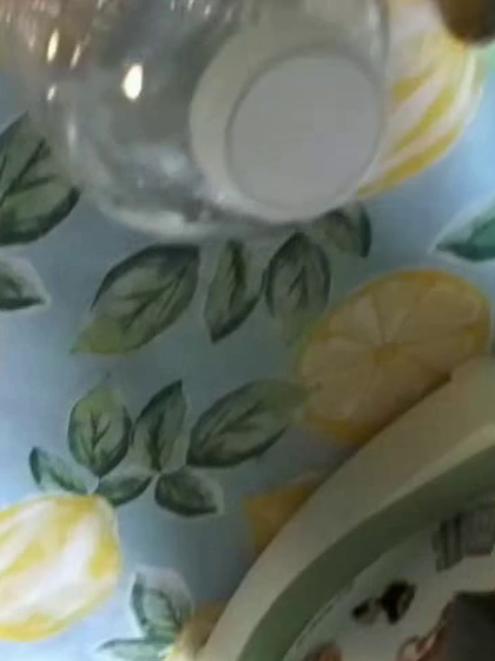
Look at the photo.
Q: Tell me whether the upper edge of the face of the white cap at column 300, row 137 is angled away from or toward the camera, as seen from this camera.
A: toward the camera
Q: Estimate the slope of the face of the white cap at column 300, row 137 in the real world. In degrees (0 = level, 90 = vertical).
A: 5 degrees
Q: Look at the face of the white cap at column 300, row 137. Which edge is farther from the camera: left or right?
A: the right edge
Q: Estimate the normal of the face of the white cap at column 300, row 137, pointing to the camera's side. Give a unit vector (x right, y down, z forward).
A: x=0.30, y=0.48, z=-0.83
